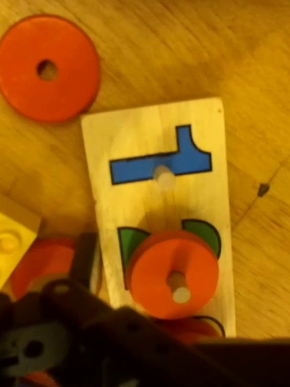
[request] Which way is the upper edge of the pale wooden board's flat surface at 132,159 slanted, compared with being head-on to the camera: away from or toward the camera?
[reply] toward
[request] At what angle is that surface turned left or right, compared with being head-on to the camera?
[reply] right by 7 degrees
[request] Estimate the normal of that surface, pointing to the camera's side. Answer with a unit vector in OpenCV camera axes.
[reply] [0.15, 0.28, -0.95]
